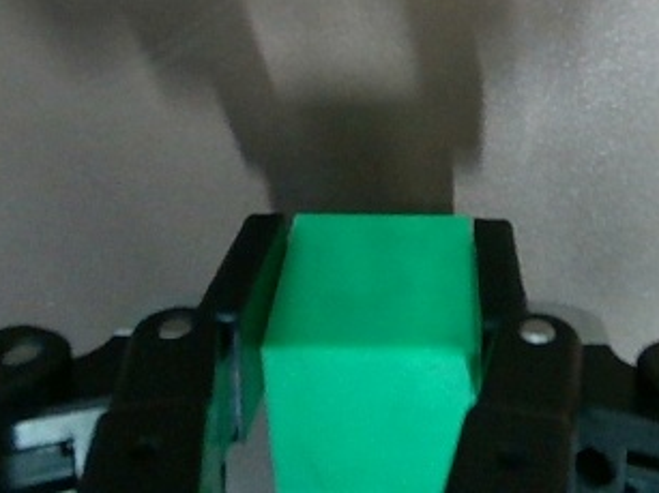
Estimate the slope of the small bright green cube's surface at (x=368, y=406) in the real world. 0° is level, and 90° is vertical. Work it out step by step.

Normal (right, down, forward): (-0.12, 0.54, -0.83)
Up: (-0.14, 0.65, -0.74)
Result: 8 deg

